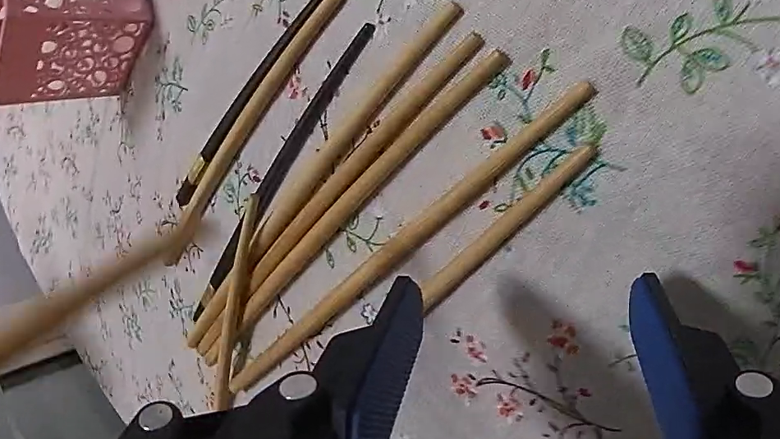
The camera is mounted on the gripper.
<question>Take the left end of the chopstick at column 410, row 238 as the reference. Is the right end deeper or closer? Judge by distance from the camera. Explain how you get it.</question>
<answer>Ends: right column 592, row 85; left column 233, row 391
Axis, left to right (right, down, forward): x=0.59, y=-0.54, z=-0.61
Result: closer</answer>
